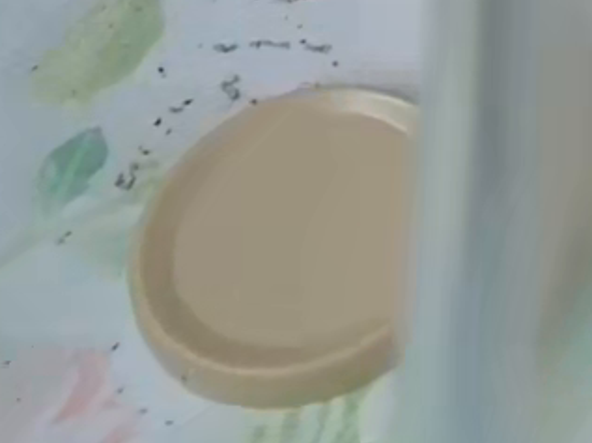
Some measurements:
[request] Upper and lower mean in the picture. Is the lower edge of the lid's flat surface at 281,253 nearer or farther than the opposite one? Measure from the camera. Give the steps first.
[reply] Normal (right, down, forward): [-0.10, -0.34, -0.94]
Result: Nearer.
